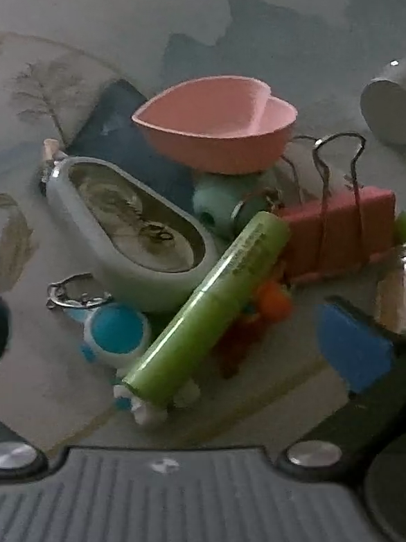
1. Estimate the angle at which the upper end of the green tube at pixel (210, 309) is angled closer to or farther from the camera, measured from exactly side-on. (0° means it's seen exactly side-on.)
20 deg farther.
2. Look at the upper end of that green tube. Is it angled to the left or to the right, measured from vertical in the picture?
Right.
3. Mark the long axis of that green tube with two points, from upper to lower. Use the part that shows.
(277, 217) and (141, 399)
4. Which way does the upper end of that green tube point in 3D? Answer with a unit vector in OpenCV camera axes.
[0.57, -0.73, 0.37]
